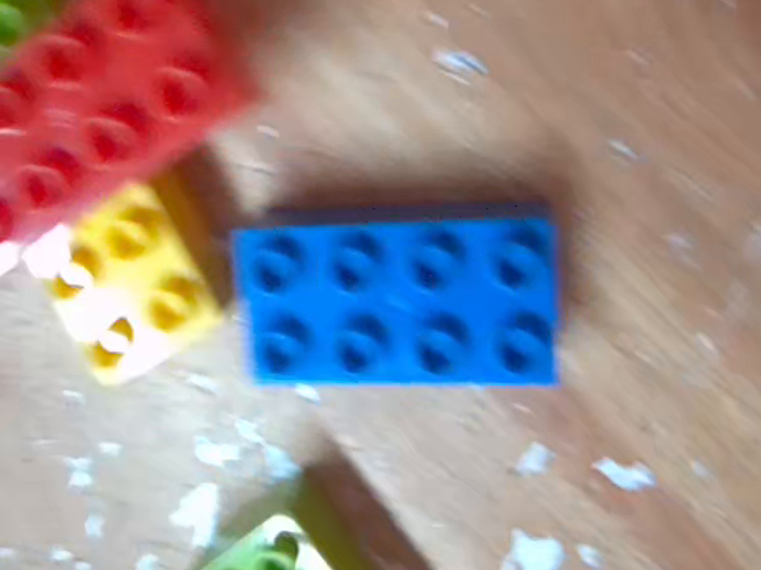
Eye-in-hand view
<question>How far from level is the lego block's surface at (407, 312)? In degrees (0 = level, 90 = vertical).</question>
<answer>7 deg</answer>
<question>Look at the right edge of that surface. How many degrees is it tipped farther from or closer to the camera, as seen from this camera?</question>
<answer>closer to the camera by 3 deg</answer>
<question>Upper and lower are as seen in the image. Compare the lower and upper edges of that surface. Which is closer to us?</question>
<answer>the upper edge</answer>
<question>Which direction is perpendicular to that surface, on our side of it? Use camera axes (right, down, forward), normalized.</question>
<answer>(-0.09, 0.17, -0.98)</answer>
